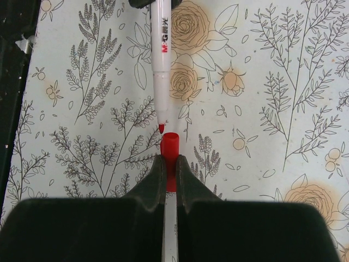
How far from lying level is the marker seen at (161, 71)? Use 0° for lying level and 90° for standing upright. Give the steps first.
Ends: upper (160, 0); lower (162, 133)
Axis, lower to upper (right, down, forward): x=0.00, y=-0.90, z=-0.44
Up: x=0.02, y=0.03, z=-1.00
Result: 25°

